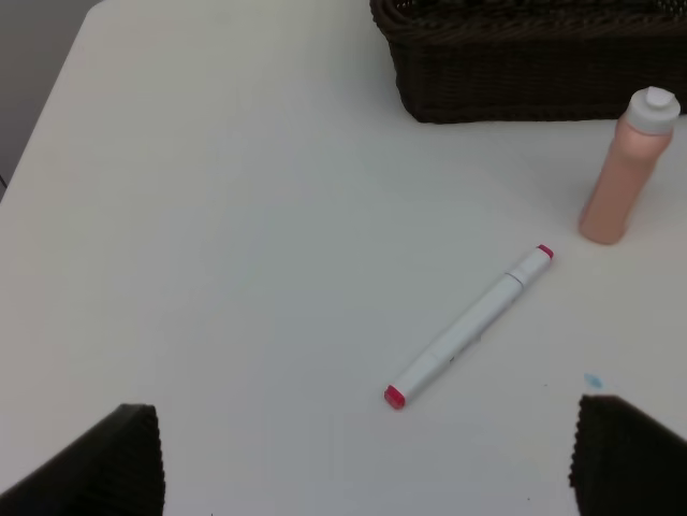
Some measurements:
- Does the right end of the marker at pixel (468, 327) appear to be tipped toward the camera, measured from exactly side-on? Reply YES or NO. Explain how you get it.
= Ends: right (551, 250); left (388, 403)
Axis, left to right (right, down, forward): (0.72, -0.56, 0.40)
Result: NO
